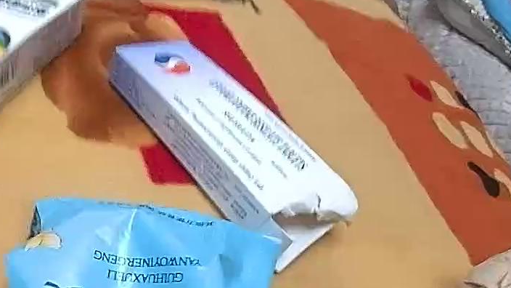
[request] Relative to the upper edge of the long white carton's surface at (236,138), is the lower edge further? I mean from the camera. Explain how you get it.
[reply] Normal (right, down, forward): x=0.37, y=-0.70, z=-0.61
Result: No
